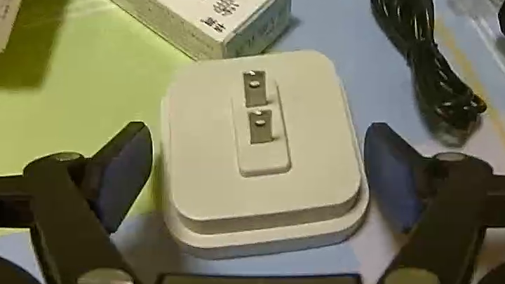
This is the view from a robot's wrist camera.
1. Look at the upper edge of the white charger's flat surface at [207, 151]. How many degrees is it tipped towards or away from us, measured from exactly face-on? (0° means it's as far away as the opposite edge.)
Away by 18°.
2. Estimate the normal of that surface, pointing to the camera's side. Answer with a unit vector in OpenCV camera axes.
(-0.07, -0.33, -0.94)
